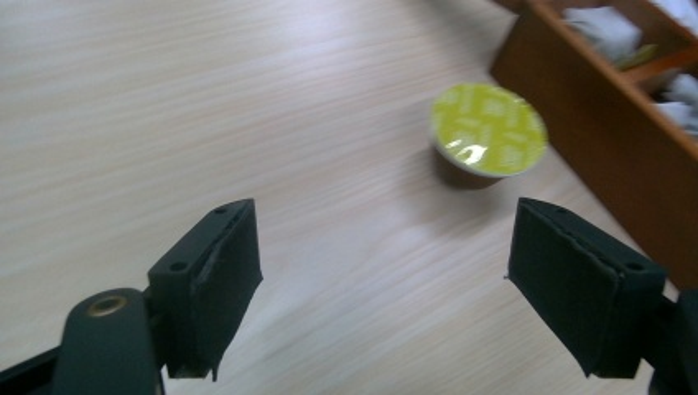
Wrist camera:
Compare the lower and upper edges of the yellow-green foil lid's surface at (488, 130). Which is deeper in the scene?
Upper
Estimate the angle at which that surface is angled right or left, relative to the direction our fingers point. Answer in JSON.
{"direction": "right", "degrees": 3}
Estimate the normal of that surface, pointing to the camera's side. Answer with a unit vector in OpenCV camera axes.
x=0.03, y=-0.45, z=-0.89
